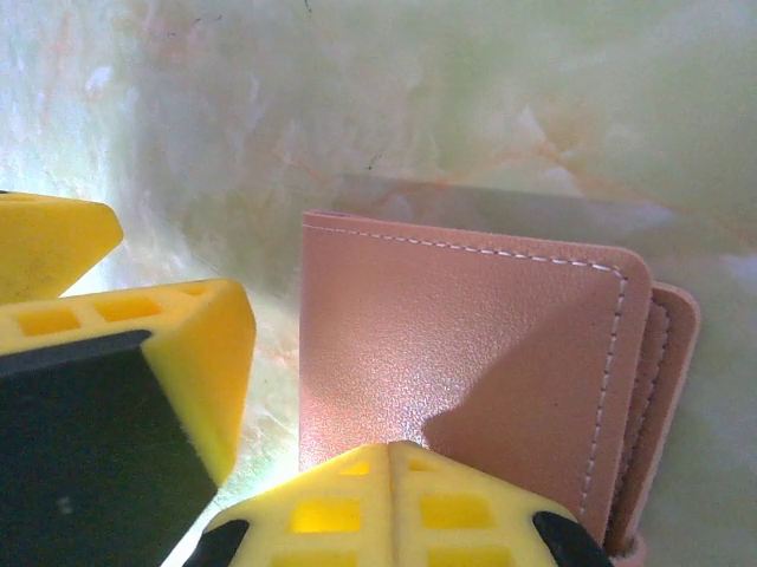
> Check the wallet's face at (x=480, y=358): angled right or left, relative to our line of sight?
Left.
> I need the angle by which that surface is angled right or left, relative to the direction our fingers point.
40° left.
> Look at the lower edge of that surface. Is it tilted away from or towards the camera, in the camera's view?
Away from the camera.
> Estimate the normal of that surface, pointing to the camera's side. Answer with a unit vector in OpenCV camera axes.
[-0.64, 0.16, -0.75]
